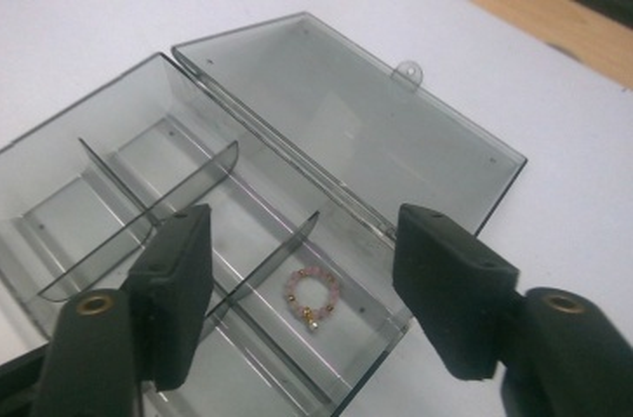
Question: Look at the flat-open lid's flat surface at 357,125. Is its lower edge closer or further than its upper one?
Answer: closer

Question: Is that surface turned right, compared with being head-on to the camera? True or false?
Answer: true

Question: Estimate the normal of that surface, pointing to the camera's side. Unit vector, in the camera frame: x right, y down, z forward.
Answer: x=0.13, y=-0.44, z=-0.89

